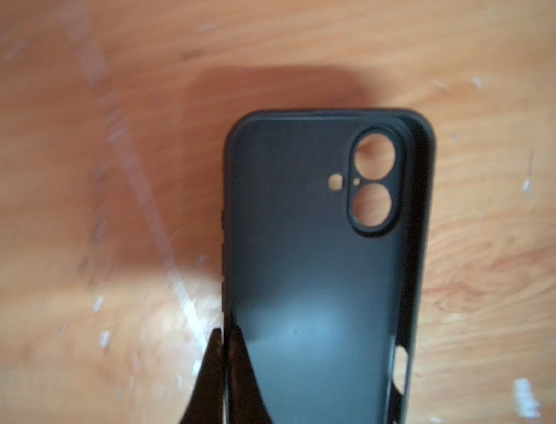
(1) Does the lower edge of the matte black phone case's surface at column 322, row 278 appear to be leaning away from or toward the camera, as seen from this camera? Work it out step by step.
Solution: Normal (right, down, forward): (0.27, 0.20, -0.94)
Result: Away
